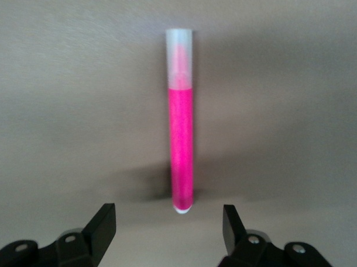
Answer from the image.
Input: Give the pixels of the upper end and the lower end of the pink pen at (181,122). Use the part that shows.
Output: (178,28) and (183,213)
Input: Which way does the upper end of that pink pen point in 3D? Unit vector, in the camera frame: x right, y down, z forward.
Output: (-0.03, -0.94, -0.33)
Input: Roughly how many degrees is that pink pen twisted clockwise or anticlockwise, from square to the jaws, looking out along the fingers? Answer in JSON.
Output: {"direction": "none", "degrees": 0}
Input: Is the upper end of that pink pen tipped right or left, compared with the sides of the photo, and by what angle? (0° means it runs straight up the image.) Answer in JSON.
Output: {"direction": "left", "degrees": 1}
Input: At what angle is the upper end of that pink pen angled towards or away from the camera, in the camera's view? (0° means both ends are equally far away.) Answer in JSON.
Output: {"direction": "towards", "degrees": 19}
